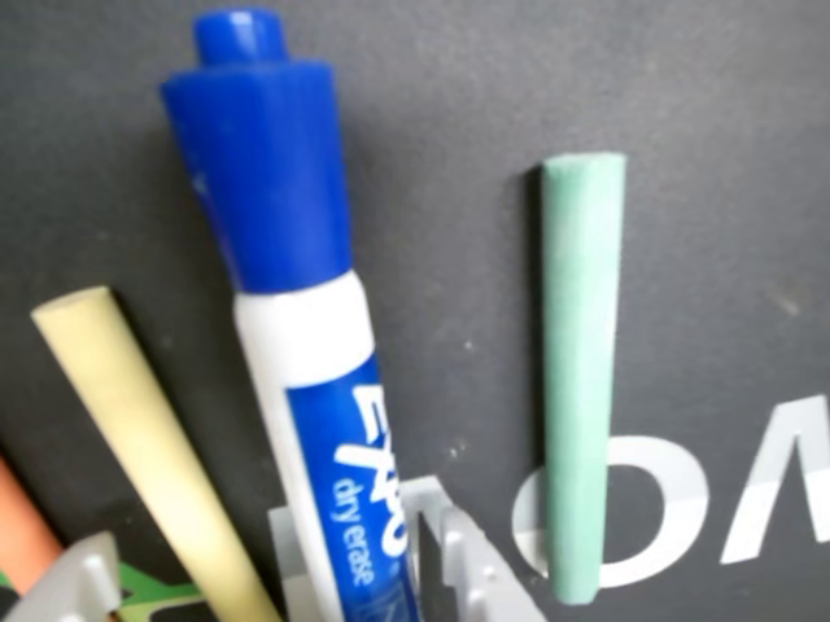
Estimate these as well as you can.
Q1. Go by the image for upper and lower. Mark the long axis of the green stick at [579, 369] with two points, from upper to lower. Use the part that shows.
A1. [581, 154] and [577, 606]

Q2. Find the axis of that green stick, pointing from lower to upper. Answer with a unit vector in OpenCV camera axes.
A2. x=-0.14, y=-0.91, z=-0.39

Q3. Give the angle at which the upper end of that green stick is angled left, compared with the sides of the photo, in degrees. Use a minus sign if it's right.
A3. -1

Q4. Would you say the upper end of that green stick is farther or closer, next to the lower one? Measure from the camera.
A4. closer

